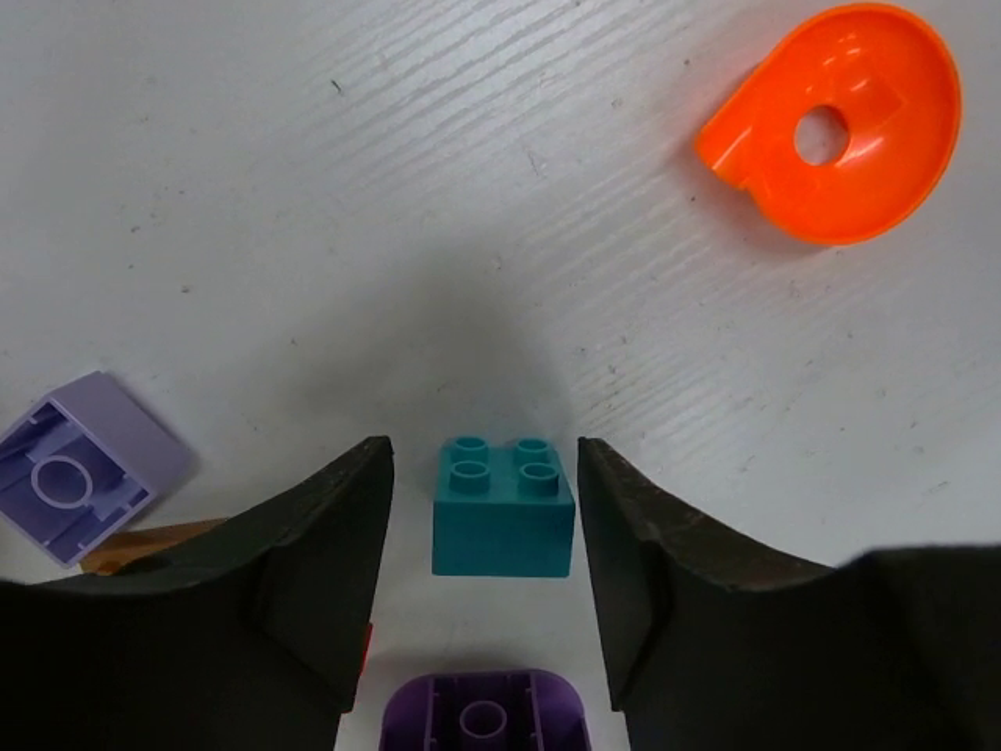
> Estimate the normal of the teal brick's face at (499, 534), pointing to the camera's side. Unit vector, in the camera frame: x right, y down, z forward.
x=0.04, y=0.28, z=-0.96
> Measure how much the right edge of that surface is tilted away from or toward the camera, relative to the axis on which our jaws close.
away by 3°
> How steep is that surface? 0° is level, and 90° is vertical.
0°
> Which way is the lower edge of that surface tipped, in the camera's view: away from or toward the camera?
away
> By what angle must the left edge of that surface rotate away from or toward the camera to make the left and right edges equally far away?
turn it away from the camera by 3°
